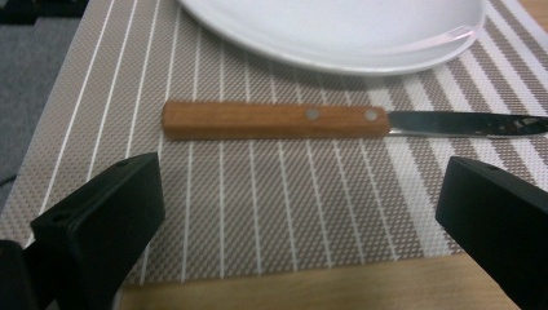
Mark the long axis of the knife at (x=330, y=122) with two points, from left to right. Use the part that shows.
(x=162, y=119) and (x=547, y=126)
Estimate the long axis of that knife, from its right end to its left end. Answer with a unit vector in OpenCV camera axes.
(-0.97, 0.01, -0.24)
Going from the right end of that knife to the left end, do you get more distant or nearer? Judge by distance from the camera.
nearer
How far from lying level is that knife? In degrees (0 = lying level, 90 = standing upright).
5°
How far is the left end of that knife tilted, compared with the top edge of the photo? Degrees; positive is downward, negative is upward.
-1
